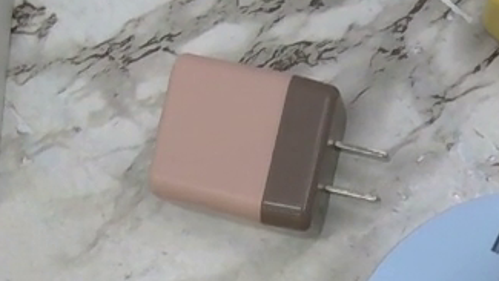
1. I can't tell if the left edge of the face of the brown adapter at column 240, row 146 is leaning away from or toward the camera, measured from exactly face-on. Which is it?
Away
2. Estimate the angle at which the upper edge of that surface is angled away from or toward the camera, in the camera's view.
Away by 14 deg
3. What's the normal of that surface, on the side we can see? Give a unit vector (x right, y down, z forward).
x=-0.25, y=-0.24, z=-0.94
